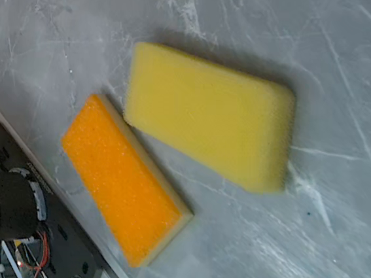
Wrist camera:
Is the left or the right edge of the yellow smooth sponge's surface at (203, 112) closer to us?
right
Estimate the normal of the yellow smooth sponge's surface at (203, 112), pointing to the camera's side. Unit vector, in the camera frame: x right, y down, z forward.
x=-0.60, y=0.04, z=-0.80
